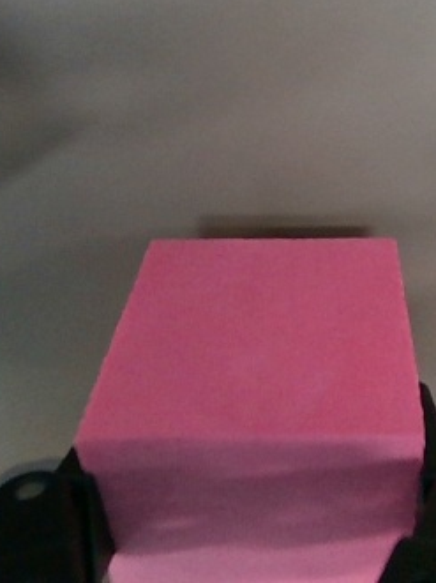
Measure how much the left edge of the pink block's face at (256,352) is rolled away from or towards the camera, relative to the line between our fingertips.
away from the camera by 2 deg
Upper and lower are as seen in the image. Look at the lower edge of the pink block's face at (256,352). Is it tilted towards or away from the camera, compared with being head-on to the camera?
towards the camera
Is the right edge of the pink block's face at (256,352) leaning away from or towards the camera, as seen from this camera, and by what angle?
towards the camera by 8 deg
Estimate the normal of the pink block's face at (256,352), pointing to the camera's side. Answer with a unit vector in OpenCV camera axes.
x=-0.12, y=-0.78, z=-0.62
